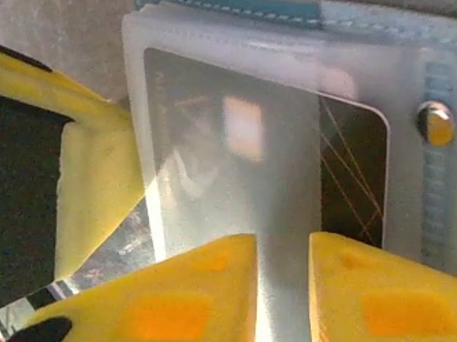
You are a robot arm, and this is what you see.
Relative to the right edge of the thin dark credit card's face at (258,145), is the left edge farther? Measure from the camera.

Yes

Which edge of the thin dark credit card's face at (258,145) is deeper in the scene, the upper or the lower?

The lower edge

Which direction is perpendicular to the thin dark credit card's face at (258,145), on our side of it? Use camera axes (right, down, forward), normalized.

[-0.65, 0.44, -0.62]

